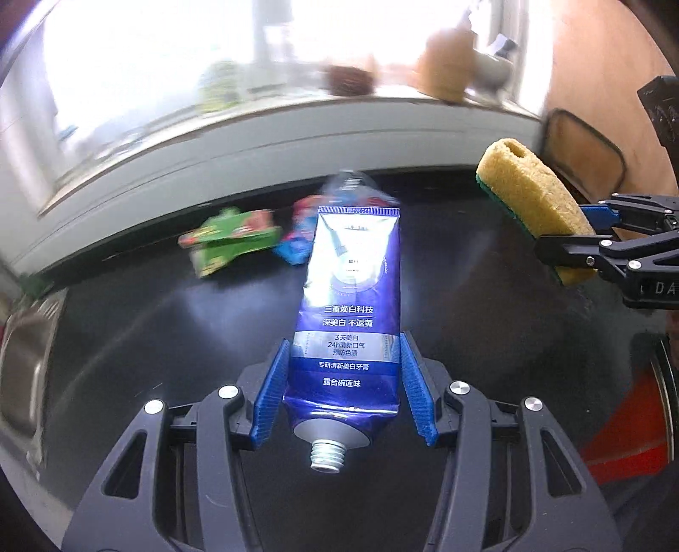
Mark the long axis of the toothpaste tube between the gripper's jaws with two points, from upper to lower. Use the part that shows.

(359, 204) and (330, 472)

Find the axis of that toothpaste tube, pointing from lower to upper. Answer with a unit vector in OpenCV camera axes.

(0.11, -0.86, 0.49)

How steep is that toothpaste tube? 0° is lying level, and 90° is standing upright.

8°

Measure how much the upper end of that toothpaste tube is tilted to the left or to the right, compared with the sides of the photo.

to the right by 6°

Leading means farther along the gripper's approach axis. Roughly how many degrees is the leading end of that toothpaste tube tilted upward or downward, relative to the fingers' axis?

upward by 45°

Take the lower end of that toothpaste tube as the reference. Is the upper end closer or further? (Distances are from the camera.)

further

